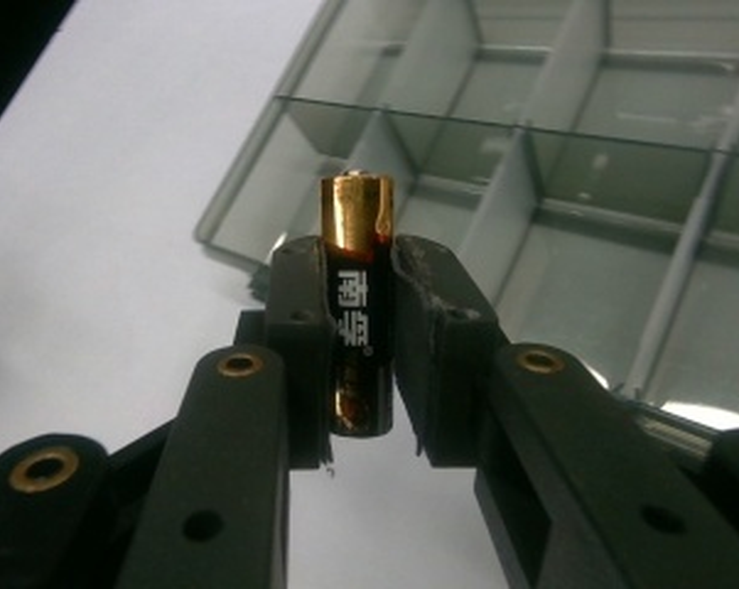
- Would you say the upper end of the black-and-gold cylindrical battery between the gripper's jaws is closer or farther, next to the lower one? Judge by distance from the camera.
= closer
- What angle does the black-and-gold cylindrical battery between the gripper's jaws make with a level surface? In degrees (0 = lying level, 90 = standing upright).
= 36°
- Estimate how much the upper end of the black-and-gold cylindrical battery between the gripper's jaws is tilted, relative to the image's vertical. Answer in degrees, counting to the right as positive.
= -2
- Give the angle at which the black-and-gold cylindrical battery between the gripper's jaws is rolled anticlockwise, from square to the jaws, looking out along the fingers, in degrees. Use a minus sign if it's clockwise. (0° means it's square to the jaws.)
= 3
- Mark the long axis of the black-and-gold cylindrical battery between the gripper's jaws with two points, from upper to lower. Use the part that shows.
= <357, 172> and <365, 435>
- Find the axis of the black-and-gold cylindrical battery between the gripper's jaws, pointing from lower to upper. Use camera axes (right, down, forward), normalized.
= (-0.03, -0.97, -0.26)
